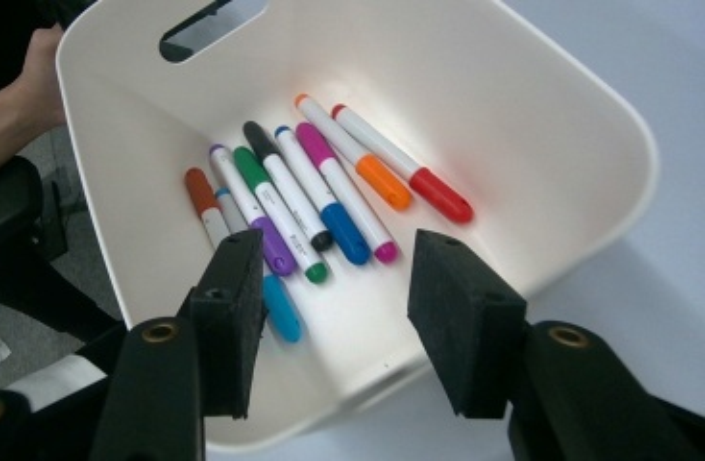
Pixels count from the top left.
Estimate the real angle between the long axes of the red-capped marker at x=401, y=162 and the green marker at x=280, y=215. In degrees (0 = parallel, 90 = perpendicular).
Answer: 8°.
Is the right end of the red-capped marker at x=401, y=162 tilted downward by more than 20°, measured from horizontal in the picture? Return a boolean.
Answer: True
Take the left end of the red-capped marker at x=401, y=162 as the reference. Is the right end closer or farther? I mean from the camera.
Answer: Closer.
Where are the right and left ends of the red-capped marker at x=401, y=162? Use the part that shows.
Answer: x=469, y=219 and x=334, y=107
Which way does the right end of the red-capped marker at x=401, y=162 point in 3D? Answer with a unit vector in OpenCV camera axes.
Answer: x=0.64, y=0.66, z=-0.40
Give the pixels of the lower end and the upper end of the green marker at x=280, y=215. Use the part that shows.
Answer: x=322, y=281 and x=237, y=149
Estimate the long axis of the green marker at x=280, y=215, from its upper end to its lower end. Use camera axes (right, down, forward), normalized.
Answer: x=0.54, y=0.74, z=-0.41
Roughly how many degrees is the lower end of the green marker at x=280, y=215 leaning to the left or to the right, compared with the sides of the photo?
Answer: 32° to the right.
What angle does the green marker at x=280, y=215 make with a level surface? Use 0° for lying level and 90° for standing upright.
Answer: 3°.
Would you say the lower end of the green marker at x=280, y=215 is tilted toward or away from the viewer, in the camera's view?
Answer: Toward the viewer.
